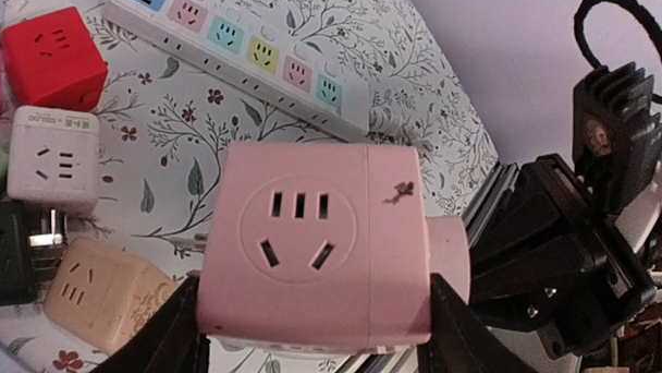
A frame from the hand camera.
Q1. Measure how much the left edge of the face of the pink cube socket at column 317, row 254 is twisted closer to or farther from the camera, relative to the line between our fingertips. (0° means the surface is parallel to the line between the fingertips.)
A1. 2° farther.

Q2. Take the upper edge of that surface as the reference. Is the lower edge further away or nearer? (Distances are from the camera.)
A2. Nearer.

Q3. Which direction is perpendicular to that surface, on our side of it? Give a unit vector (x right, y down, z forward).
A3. (0.01, -0.48, -0.88)

